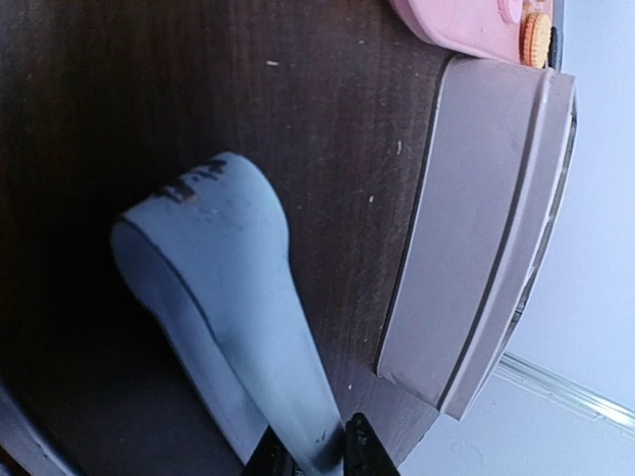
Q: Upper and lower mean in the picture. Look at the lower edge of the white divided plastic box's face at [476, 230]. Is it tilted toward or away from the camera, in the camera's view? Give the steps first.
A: Normal (right, down, forward): [-0.68, 0.16, -0.72]
Result: Away from the camera.
